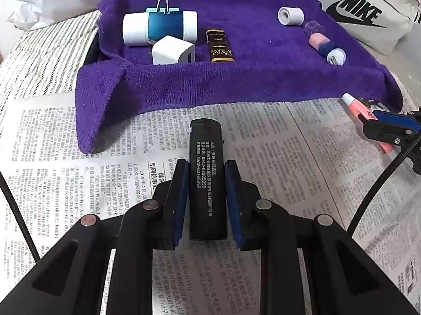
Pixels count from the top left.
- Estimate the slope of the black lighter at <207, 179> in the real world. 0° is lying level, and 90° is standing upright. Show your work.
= Ends: upper <205, 118>; lower <209, 240>
Axis, lower to upper (right, down, forward): x=-0.04, y=-0.90, z=0.43
Up: x=0.12, y=-0.44, z=-0.89
Result: 1°
